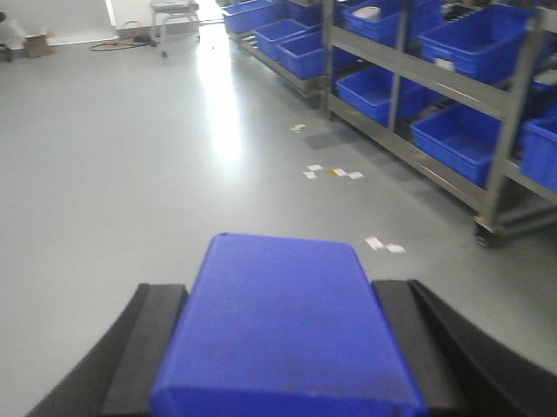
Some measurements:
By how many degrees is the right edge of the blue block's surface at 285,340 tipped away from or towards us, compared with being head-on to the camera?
Away from us by 5 deg
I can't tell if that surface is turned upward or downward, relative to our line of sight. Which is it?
Upward
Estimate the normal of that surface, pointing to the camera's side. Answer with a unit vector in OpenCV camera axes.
(0.04, -0.92, -0.38)
